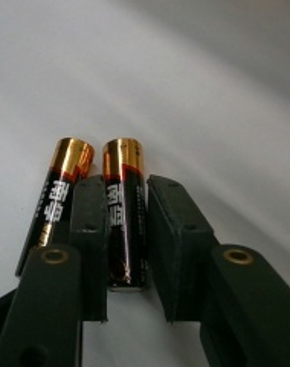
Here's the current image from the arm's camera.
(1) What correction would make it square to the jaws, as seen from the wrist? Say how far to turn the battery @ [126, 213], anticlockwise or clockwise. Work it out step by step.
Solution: Ends: upper [121, 138]; lower [132, 291]
Axis, lower to upper (right, down, forward): x=-0.09, y=-0.91, z=0.41
Fingers: x=-0.14, y=-0.31, z=0.94
Result: Turn it 3° clockwise
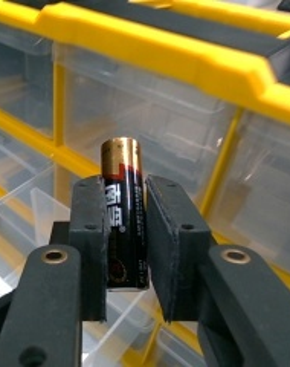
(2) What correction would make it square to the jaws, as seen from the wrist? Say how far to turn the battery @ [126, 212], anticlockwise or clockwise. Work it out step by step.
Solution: Ends: upper [121, 137]; lower [130, 290]
Axis, lower to upper (right, down, forward): x=-0.07, y=-0.95, z=0.29
Fingers: x=-0.14, y=-0.31, z=0.94
Result: Turn it 2° clockwise
